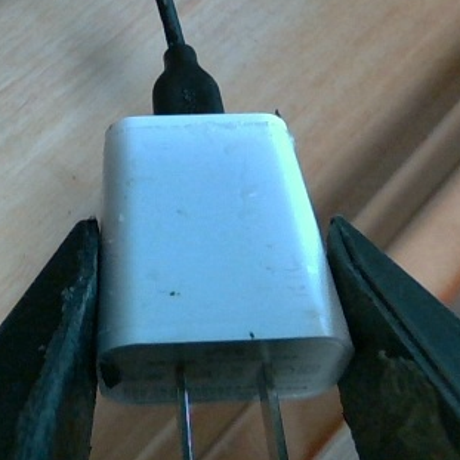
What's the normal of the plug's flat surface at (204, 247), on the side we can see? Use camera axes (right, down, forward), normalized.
(0.07, -0.62, -0.78)
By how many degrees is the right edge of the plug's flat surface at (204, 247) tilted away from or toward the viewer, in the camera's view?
3° away from the viewer
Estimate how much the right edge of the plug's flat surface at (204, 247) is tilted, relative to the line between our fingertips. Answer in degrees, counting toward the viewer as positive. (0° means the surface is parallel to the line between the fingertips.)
3
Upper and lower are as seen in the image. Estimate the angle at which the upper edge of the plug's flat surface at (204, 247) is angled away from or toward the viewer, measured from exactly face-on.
37° away from the viewer
